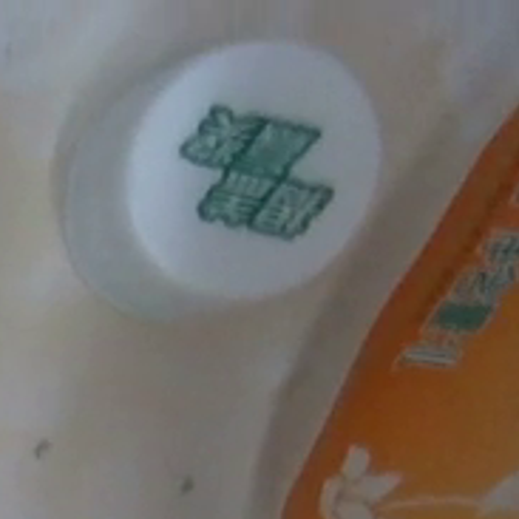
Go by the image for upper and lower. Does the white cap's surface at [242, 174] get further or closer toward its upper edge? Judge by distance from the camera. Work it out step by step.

Normal (right, down, forward): [0.51, -0.14, -0.85]
Result: further

